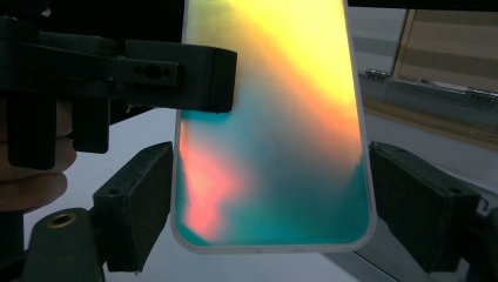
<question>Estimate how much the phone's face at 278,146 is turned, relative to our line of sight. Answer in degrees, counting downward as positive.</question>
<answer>-18</answer>
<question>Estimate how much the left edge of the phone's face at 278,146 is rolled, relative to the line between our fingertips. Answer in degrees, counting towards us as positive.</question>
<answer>0</answer>
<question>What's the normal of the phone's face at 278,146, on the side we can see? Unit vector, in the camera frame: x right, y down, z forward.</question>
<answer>x=0.01, y=-0.32, z=-0.95</answer>
